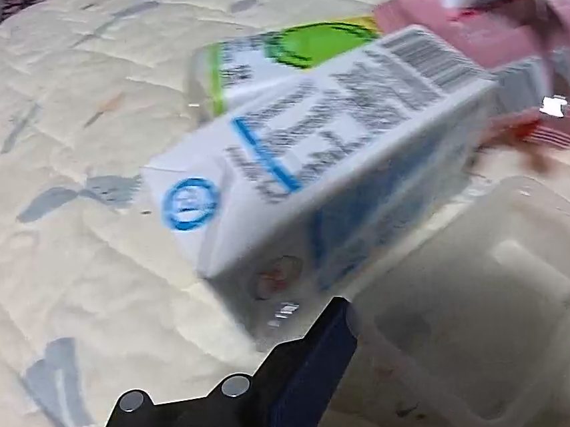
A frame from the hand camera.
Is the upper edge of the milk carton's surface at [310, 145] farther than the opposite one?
Yes

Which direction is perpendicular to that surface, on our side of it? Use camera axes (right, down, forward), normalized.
(-0.13, -0.52, -0.84)

